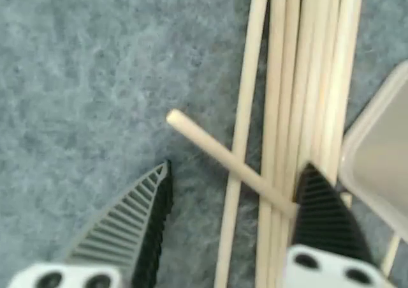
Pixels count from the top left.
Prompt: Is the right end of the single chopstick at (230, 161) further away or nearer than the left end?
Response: further away

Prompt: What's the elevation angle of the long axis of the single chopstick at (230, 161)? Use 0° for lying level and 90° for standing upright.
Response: 0°

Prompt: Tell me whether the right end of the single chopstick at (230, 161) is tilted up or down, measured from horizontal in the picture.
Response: down

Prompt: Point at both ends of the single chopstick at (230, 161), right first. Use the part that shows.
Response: (296, 215) and (169, 112)

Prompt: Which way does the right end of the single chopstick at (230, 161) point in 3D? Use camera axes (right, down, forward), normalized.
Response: [0.73, 0.59, 0.34]

